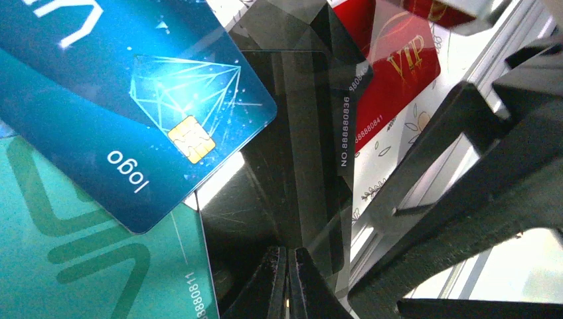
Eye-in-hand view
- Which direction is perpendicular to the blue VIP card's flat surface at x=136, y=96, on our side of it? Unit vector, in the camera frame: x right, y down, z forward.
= x=0.48, y=0.07, z=-0.87
